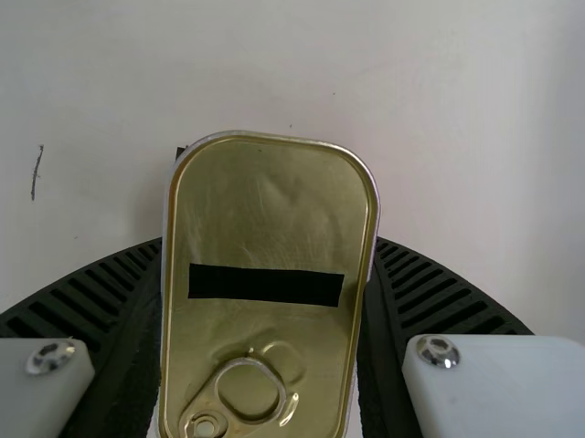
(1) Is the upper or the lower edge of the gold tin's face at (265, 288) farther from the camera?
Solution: The lower edge.
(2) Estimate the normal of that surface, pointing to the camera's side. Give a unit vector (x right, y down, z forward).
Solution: (0.10, 0.11, -0.99)
